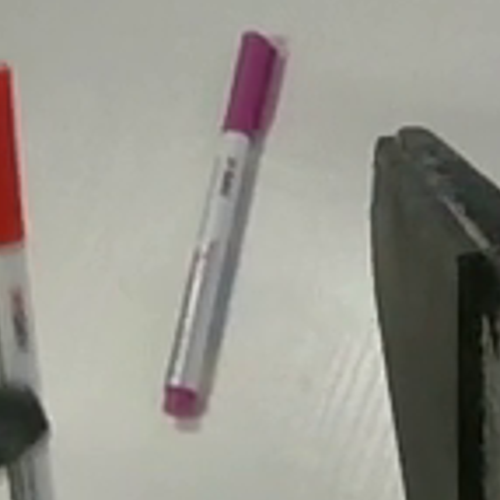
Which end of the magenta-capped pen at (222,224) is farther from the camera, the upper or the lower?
Upper
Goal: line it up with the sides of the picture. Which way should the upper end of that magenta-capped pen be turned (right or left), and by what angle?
Turn it 12 degrees left
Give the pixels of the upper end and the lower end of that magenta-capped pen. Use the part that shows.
(263,34) and (179,421)
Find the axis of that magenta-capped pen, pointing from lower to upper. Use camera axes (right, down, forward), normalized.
x=0.19, y=-0.91, z=0.37
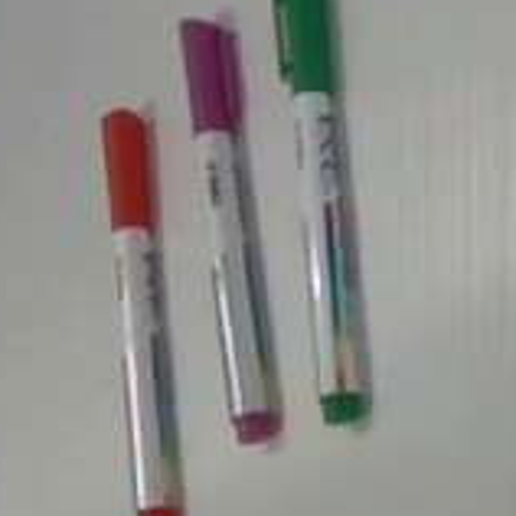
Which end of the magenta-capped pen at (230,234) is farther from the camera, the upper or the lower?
Upper
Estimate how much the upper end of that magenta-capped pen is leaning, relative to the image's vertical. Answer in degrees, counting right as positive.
-7
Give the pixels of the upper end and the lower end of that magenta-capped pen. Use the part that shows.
(205,20) and (255,443)
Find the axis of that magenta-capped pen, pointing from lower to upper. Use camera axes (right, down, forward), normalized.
x=-0.10, y=-0.92, z=0.37
